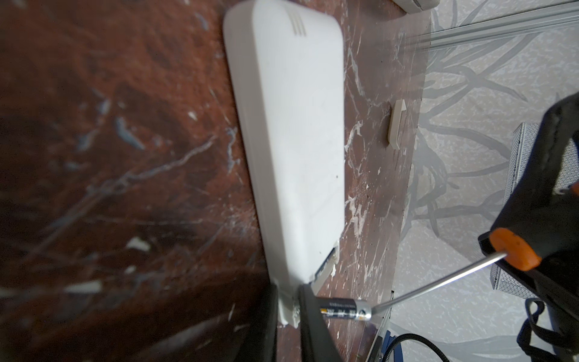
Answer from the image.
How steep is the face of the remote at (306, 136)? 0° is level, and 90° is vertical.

4 degrees

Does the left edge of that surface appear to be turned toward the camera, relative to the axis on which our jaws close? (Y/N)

Y

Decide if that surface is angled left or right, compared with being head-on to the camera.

Right

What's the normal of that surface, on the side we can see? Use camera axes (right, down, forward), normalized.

[0.76, 0.17, -0.62]

